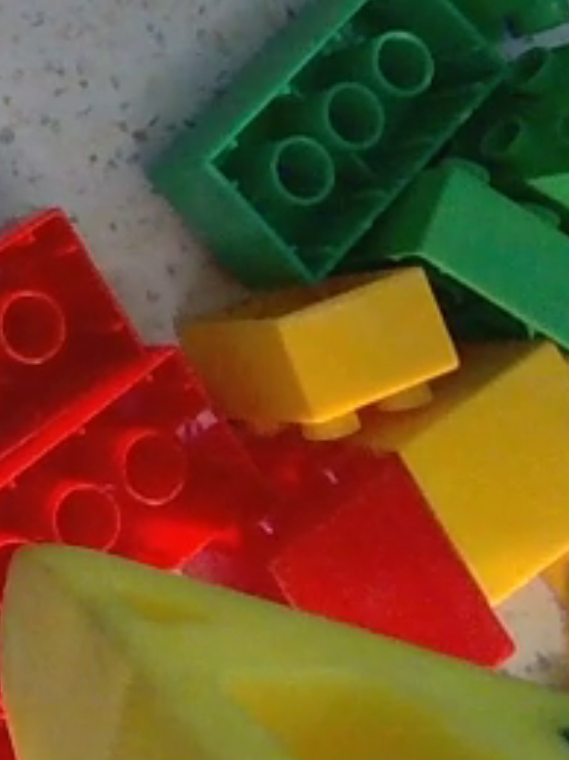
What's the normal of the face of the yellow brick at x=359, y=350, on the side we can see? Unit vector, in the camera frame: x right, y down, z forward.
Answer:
(0.59, -0.01, -0.81)
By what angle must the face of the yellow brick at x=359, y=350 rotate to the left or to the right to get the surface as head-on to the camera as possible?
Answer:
Turn it 39 degrees left
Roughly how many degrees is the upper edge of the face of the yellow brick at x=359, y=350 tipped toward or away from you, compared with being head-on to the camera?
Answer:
3 degrees away
